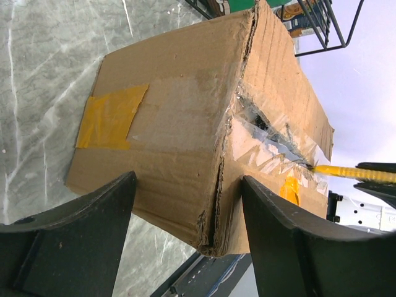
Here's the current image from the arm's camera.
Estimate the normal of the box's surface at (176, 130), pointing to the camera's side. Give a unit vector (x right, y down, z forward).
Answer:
(-0.62, -0.25, -0.74)
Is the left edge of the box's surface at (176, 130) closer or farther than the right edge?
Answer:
Farther.
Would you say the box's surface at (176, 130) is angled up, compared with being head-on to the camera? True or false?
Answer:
True.
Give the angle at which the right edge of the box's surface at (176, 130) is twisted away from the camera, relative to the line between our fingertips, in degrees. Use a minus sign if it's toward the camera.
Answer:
-38
